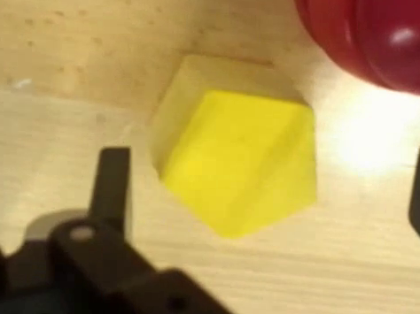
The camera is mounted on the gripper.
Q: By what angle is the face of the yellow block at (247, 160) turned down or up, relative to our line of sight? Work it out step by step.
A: Normal (right, down, forward): [0.20, 0.41, -0.89]
Result: 25 degrees down
